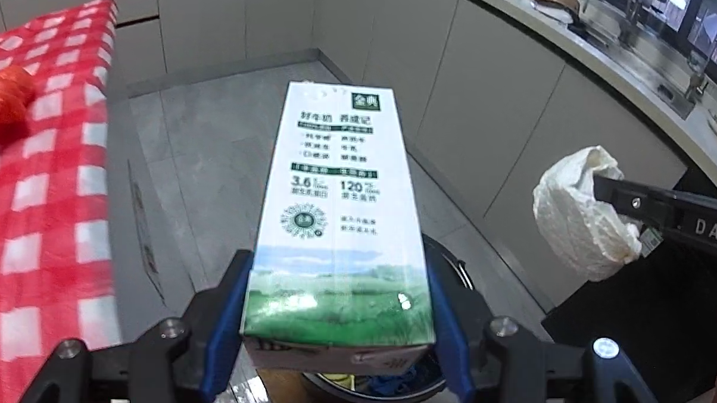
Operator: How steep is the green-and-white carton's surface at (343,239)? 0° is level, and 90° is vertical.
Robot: 3 deg
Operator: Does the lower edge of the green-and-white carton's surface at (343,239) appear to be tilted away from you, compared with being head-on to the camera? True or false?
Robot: False
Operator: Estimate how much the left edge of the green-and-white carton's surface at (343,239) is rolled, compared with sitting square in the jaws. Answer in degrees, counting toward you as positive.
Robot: 5
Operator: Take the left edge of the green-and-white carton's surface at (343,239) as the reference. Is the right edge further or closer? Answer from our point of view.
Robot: Further
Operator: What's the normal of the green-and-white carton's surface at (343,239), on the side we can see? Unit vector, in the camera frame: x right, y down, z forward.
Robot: [0.15, -0.66, -0.73]
